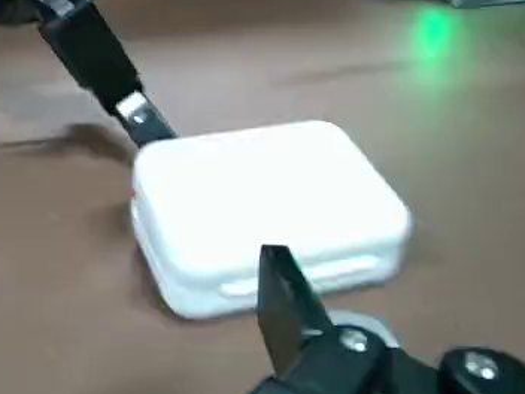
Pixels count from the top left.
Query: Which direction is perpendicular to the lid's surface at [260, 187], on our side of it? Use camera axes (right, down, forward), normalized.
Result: (0.17, -0.67, -0.72)
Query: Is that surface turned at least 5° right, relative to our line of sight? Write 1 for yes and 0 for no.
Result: 1
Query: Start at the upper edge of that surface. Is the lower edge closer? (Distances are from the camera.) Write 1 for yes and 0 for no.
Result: 1
